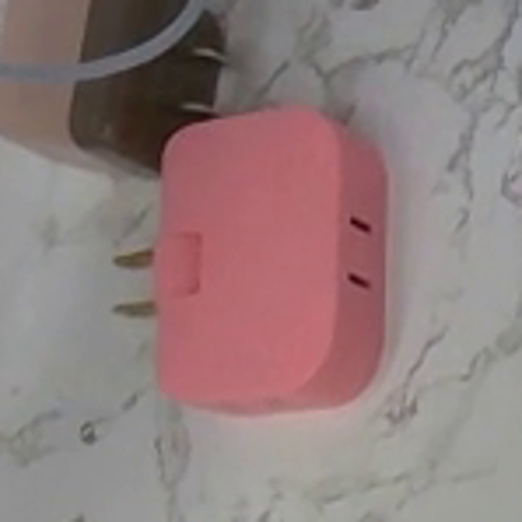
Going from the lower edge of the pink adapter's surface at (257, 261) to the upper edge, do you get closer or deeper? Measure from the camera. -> Deeper
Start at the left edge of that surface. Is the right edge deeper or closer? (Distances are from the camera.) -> Closer
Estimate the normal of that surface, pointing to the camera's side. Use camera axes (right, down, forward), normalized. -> x=-0.68, y=-0.27, z=-0.68
